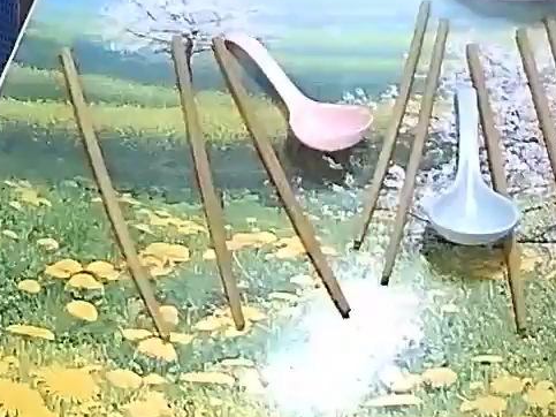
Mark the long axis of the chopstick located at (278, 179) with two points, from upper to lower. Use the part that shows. (214, 38) and (348, 316)
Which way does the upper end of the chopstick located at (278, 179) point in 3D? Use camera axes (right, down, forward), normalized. (-0.33, -0.76, 0.56)
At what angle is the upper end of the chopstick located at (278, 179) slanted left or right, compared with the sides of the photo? 26 degrees left
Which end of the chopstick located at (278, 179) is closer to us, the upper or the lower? the lower end
